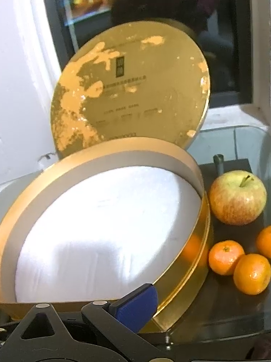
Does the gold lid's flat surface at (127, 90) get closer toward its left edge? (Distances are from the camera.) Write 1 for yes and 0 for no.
0
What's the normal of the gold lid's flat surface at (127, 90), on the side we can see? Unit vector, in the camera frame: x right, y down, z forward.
[-0.33, 0.02, -0.94]
